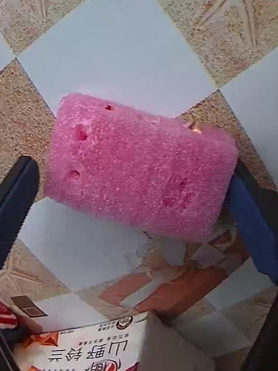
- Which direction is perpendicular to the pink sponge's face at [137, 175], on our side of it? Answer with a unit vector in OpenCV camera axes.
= x=-0.09, y=0.36, z=-0.93
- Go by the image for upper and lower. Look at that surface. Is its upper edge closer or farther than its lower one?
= closer
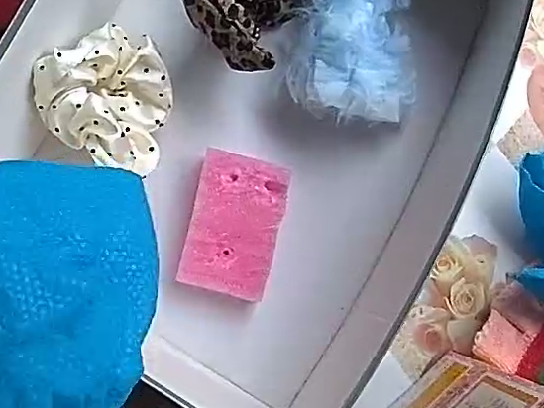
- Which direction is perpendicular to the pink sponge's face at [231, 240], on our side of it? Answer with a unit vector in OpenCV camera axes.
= x=0.14, y=-0.06, z=-0.99
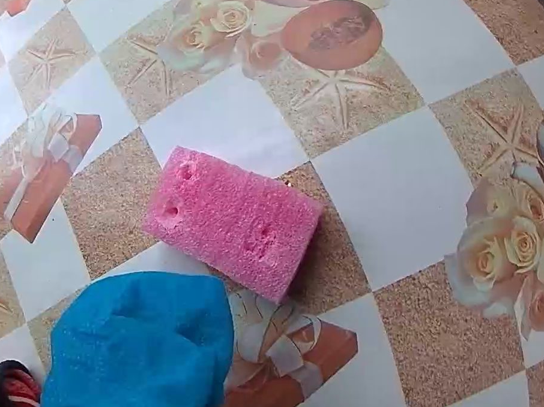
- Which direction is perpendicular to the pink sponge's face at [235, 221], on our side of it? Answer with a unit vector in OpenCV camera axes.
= x=-0.18, y=-0.16, z=-0.97
